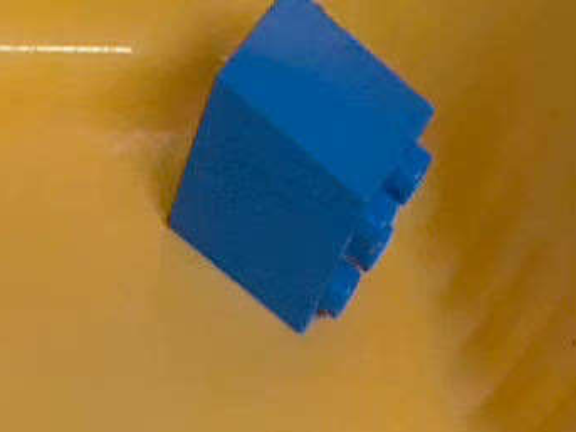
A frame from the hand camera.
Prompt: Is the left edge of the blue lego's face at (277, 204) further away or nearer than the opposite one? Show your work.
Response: Normal (right, down, forward): x=-0.43, y=0.43, z=-0.79
Result: further away

